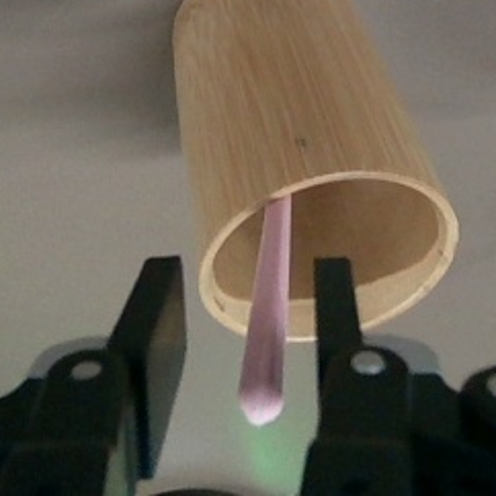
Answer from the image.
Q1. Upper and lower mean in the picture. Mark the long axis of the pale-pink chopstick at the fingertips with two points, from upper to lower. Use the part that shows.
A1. (281, 194) and (256, 425)

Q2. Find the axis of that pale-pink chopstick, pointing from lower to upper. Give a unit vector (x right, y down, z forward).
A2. [0.08, -0.46, 0.88]

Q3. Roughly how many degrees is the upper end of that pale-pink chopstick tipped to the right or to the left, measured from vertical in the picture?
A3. Right by 6 deg

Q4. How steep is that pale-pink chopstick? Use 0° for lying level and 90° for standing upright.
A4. 64 deg

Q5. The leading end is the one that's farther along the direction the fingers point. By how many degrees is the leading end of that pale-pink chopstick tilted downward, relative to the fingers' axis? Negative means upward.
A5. -4

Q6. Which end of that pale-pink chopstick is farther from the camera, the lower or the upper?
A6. Upper

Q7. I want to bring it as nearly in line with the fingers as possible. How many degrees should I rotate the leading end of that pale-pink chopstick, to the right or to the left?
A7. Turn it left by 2 deg

